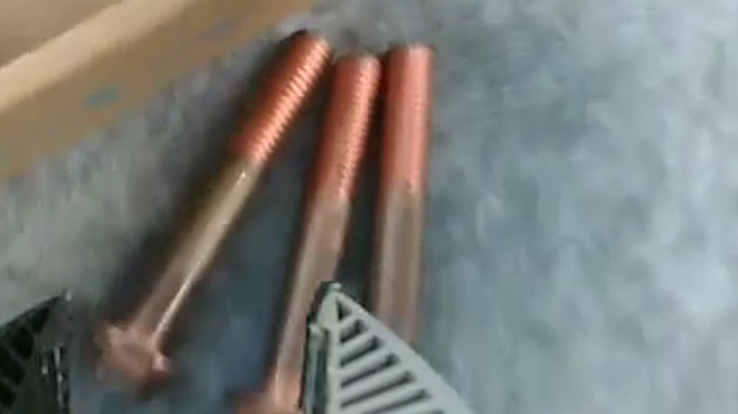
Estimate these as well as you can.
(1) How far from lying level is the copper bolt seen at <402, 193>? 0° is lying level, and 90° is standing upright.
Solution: 2 deg
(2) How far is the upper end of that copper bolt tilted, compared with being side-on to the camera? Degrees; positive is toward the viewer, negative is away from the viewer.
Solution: -5
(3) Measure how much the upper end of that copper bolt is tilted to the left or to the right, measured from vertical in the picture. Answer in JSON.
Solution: {"direction": "right", "degrees": 3}
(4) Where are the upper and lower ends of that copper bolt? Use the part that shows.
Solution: <410, 45> and <394, 340>
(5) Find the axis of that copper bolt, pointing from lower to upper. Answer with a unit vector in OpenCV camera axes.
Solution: x=0.06, y=-1.00, z=0.07
